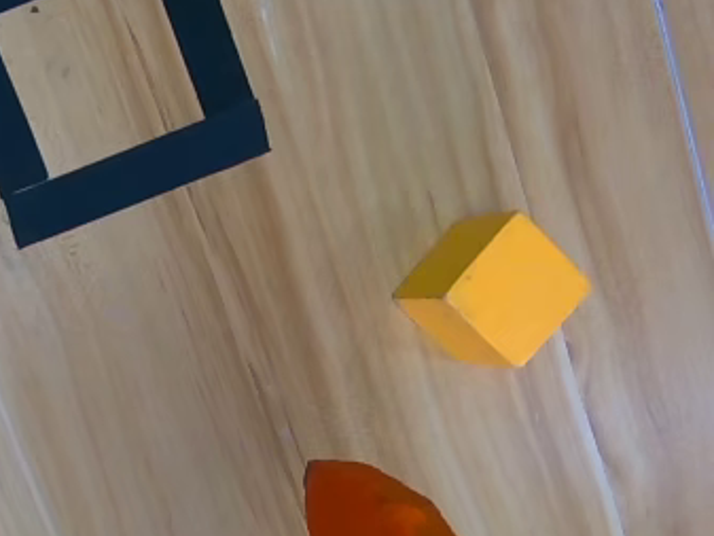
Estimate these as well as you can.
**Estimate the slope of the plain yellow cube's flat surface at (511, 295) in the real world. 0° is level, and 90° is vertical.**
1 degree

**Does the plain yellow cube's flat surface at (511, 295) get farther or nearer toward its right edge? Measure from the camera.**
Farther

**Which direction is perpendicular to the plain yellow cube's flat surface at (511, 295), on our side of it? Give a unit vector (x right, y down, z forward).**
x=0.37, y=-0.04, z=-0.93

